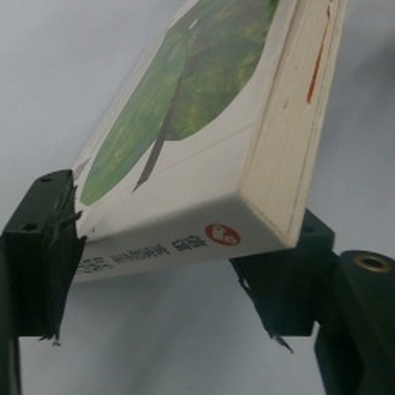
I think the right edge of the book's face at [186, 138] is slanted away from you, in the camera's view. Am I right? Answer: no
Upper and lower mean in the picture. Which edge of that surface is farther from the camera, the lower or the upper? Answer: upper
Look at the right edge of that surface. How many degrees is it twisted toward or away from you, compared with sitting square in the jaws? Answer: toward by 46 degrees
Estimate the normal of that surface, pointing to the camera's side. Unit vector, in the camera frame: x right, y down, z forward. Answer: x=-0.64, y=-0.58, z=-0.50
